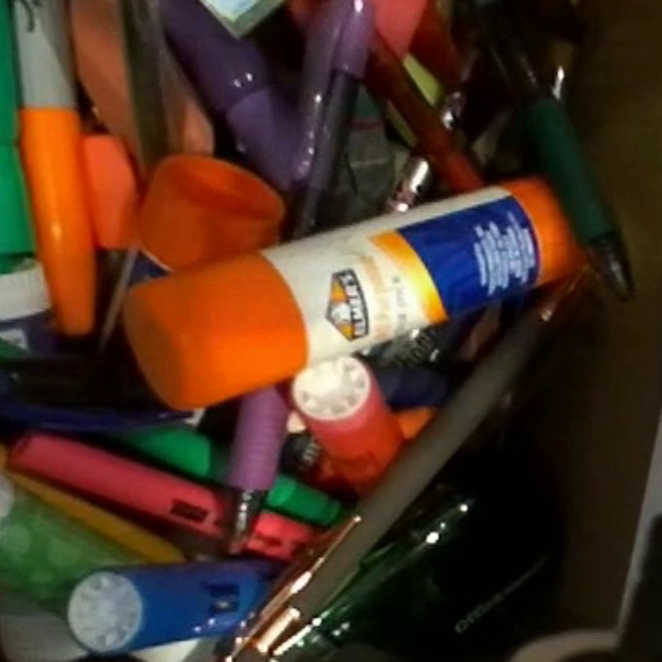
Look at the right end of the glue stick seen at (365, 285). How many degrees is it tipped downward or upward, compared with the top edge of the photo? 18 deg up
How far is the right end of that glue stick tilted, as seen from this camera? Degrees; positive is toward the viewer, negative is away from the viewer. -25
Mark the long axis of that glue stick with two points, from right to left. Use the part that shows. (572, 216) and (134, 362)
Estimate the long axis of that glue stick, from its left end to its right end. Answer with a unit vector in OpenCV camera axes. [0.86, -0.34, 0.38]
